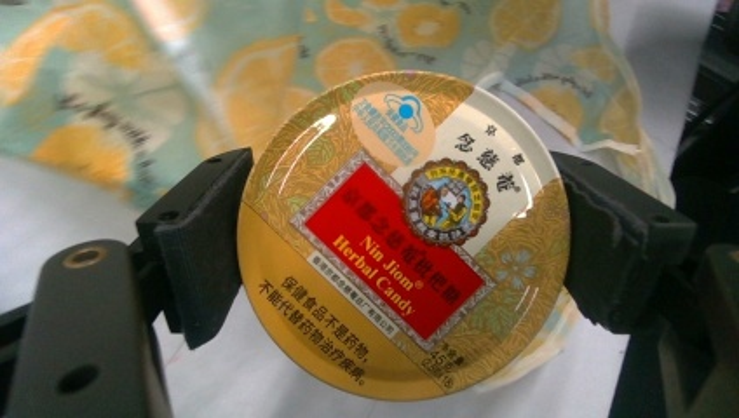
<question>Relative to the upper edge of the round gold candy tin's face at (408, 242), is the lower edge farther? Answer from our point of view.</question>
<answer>Yes.</answer>
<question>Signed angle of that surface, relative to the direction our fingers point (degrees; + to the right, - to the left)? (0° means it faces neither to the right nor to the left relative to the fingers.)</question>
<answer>1</answer>
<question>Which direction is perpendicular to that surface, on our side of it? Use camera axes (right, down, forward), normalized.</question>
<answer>x=0.02, y=0.07, z=-1.00</answer>
